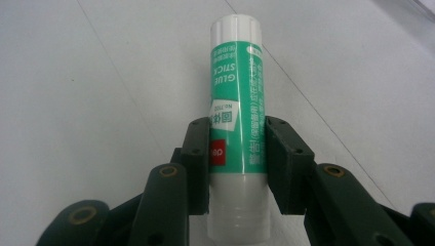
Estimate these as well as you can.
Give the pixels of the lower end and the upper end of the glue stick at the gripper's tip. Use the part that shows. (239, 244) and (236, 14)
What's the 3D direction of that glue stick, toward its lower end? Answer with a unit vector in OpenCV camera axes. [0.00, 0.98, -0.20]
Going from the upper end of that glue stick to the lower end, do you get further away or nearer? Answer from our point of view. nearer
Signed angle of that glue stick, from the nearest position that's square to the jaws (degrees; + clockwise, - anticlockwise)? 0
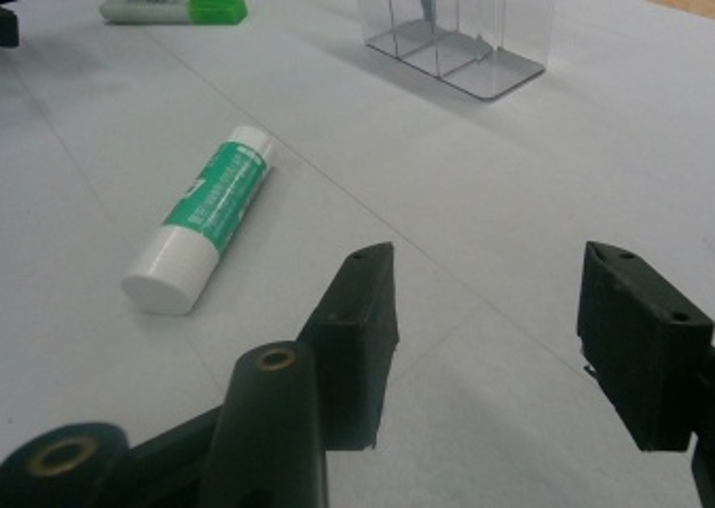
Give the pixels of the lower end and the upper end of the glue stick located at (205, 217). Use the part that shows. (145, 310) and (261, 130)
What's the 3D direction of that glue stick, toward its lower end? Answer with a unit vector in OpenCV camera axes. [-0.23, 0.75, -0.62]
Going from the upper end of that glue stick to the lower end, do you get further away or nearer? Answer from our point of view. nearer
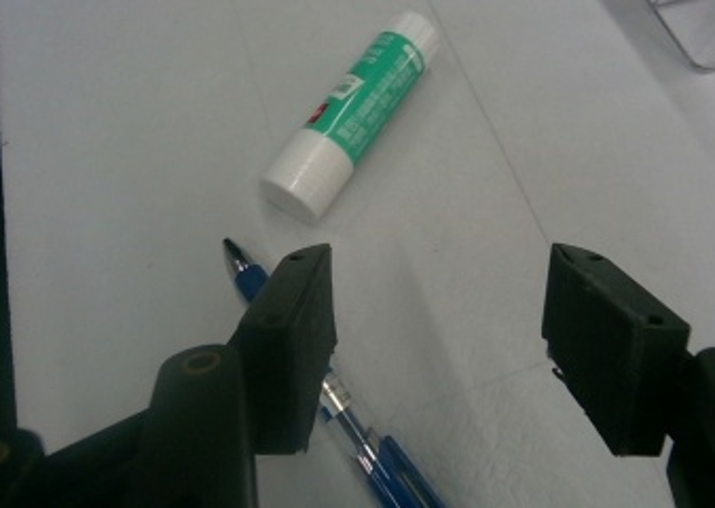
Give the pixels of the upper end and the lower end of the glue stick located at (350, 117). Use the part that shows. (425, 19) and (281, 208)
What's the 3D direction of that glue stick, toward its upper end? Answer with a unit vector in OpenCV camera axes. [0.54, -0.81, 0.25]
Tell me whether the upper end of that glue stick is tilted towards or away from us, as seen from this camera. away
